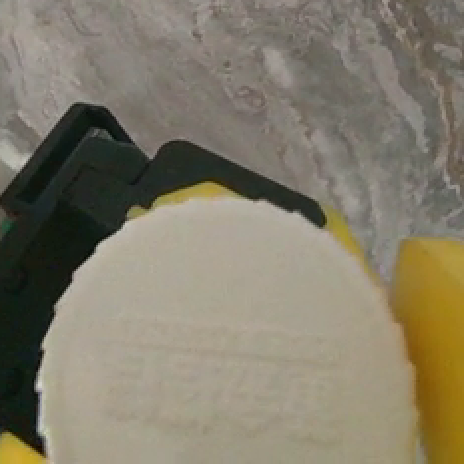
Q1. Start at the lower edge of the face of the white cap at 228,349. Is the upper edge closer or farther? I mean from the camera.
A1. farther

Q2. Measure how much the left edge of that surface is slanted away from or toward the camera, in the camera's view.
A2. toward by 1 degree

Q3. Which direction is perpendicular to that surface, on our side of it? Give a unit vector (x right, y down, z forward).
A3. (0.02, -0.27, -0.96)

